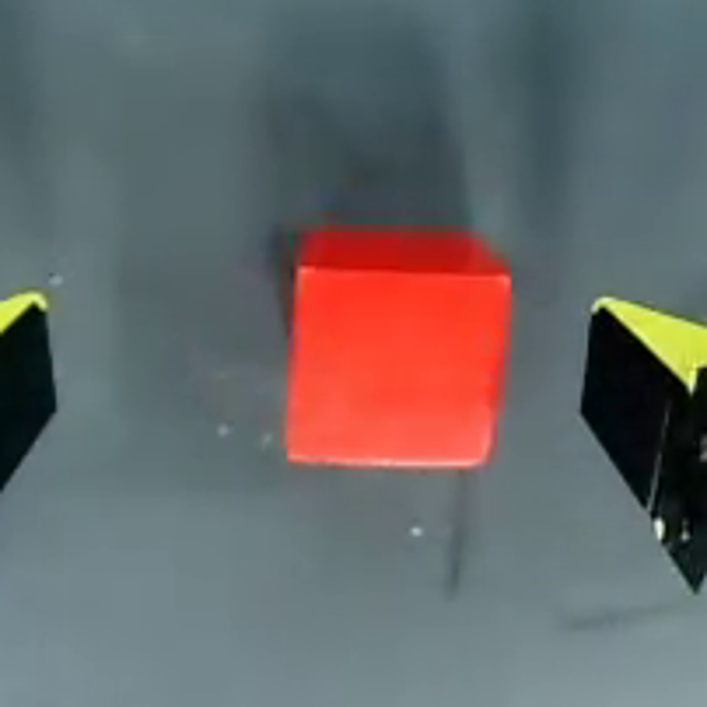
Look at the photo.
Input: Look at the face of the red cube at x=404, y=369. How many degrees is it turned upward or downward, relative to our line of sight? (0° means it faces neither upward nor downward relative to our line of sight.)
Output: Downward by 22°.
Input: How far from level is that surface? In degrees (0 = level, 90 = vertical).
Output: 2°.
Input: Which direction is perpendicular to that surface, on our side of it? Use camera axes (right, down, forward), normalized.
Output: (0.01, 0.36, -0.93)
